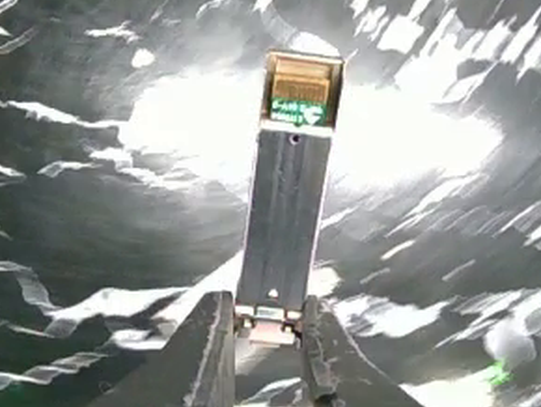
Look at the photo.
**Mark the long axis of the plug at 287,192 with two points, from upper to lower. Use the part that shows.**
310,52 and 264,330

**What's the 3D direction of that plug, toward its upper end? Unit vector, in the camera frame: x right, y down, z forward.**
[0.13, -0.85, -0.50]

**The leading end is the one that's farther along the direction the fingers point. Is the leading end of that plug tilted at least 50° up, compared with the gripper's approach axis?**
yep

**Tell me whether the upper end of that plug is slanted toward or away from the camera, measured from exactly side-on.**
toward the camera

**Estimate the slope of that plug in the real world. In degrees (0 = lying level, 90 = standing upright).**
34°

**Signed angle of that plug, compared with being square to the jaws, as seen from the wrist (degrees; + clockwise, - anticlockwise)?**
8

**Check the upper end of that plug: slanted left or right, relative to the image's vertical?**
right

